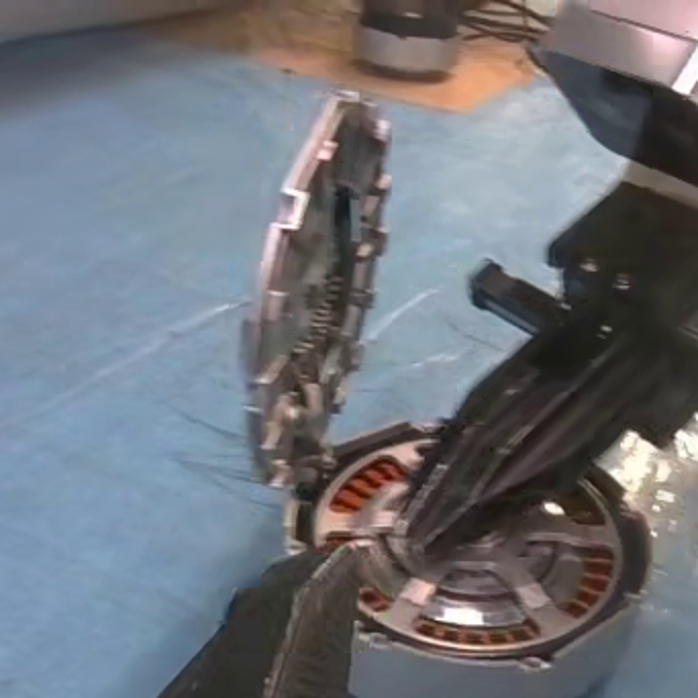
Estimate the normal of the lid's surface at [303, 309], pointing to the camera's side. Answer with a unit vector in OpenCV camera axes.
[0.94, 0.22, -0.25]
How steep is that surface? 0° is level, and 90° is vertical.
88 deg.
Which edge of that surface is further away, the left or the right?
Right.
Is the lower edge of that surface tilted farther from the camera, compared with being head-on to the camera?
Yes.
